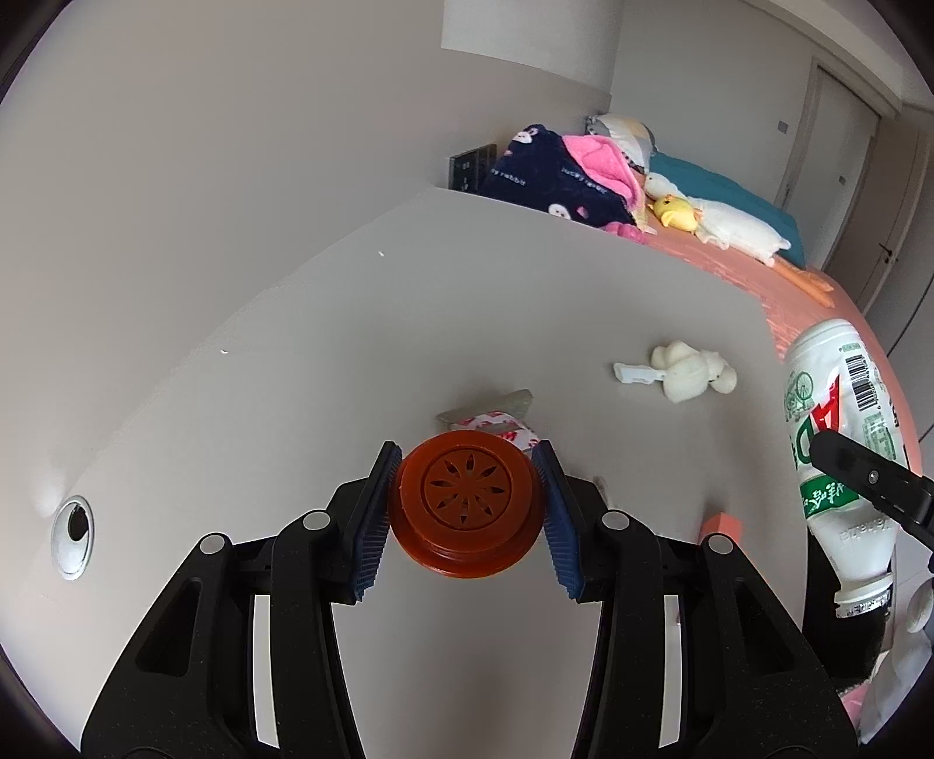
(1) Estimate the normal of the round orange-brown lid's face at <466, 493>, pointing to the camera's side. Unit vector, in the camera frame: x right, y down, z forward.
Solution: x=-0.01, y=-0.57, z=-0.82
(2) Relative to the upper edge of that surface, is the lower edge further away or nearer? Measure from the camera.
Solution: Nearer.
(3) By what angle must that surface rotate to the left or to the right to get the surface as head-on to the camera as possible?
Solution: Turn it right by 1 deg.
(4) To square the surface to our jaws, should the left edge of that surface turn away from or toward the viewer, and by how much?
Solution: Turn it toward the viewer by 1 deg.
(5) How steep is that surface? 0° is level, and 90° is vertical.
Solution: 7 deg.
